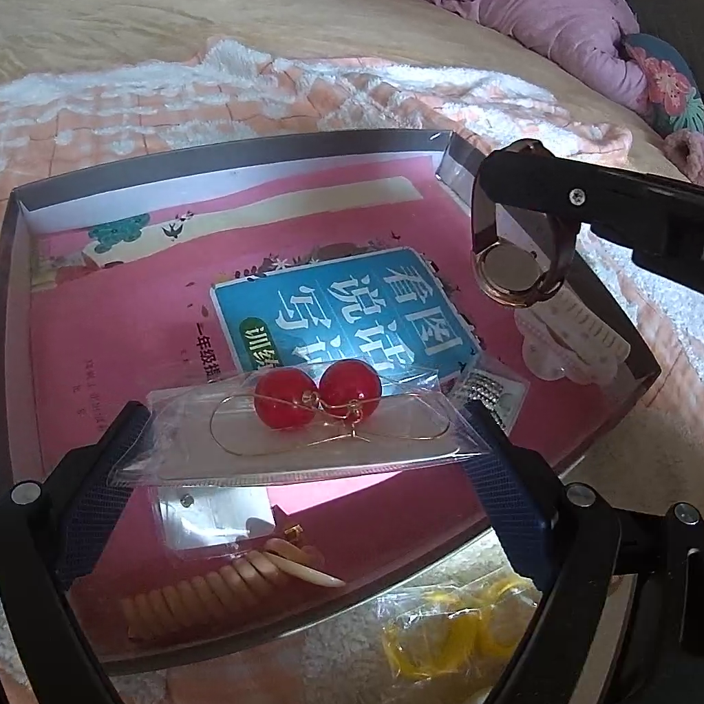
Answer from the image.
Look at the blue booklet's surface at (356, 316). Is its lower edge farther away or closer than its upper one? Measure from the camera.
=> closer
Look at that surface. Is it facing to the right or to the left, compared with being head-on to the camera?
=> right
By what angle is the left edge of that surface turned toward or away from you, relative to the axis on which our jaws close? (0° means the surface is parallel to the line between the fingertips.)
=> toward by 9 deg
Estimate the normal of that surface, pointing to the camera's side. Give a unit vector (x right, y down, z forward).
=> x=0.27, y=-0.50, z=-0.83
